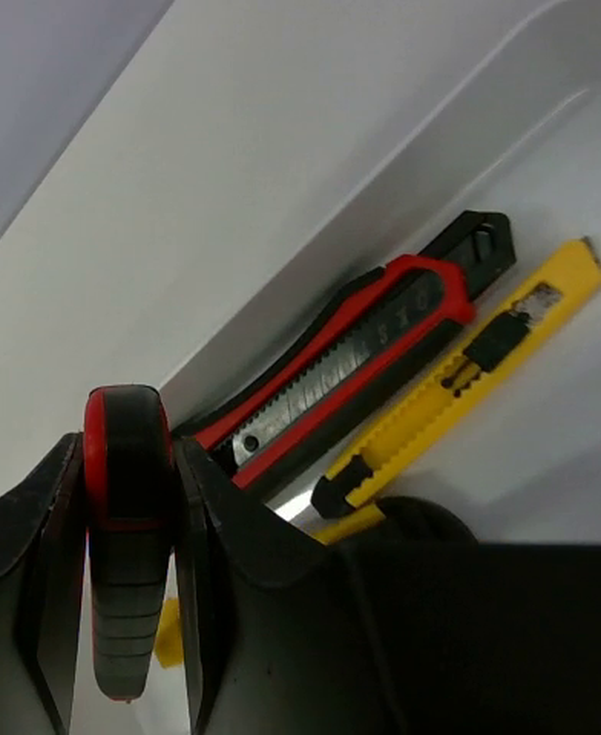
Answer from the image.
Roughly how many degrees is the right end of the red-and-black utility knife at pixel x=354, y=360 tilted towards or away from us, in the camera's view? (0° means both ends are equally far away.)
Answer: towards by 17 deg
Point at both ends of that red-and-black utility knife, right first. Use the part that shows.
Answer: x=509, y=220 and x=220, y=480
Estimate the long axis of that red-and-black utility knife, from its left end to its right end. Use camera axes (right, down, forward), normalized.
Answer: x=0.67, y=-0.66, z=-0.33
